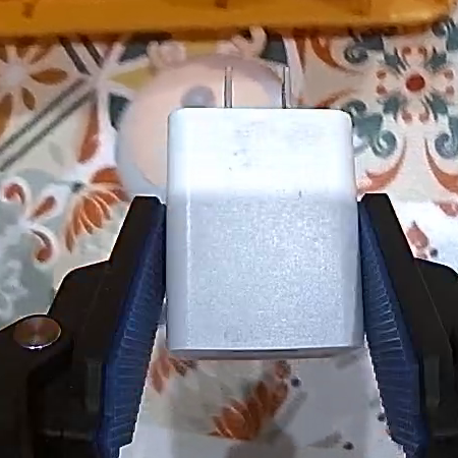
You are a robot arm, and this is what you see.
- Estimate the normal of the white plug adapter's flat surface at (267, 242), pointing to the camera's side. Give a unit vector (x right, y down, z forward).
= x=-0.02, y=-0.05, z=-1.00
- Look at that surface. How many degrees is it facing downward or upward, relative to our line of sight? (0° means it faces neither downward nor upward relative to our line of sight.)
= Upward by 2 degrees
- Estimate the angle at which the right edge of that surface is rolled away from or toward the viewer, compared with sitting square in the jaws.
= Away from the viewer by 1 degree
